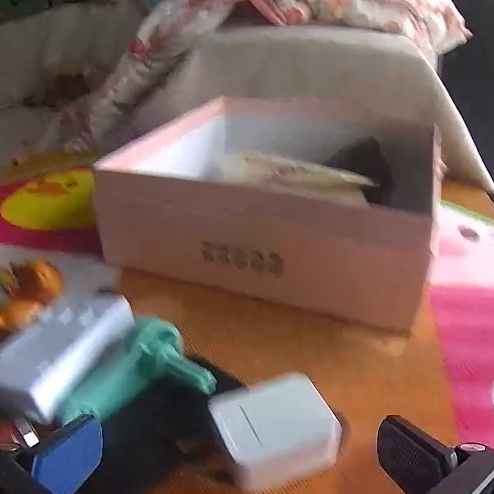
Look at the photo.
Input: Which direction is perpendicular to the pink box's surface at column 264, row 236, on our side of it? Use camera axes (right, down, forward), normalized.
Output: x=-0.36, y=0.43, z=-0.82
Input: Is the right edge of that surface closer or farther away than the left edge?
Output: Closer
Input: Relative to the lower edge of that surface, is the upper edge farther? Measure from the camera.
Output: No
